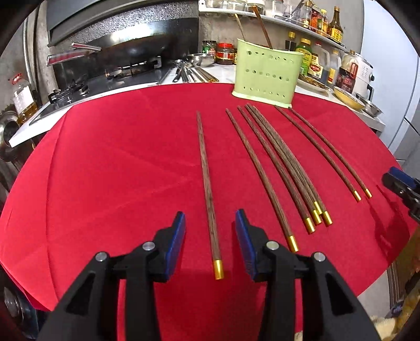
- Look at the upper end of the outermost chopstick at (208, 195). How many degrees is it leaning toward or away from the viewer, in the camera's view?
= away by 46°
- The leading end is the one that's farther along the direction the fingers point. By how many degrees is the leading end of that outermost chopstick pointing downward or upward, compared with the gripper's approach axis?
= up by 34°
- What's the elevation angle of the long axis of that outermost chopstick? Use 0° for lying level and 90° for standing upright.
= 1°
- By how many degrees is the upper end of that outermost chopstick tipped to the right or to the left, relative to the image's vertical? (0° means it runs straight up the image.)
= left by 7°
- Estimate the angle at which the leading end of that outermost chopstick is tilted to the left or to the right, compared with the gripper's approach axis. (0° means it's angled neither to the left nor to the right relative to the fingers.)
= left by 7°
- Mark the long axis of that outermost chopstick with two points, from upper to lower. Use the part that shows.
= (198, 111) and (220, 279)
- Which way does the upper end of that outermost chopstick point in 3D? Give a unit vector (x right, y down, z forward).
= (-0.11, -0.73, 0.68)
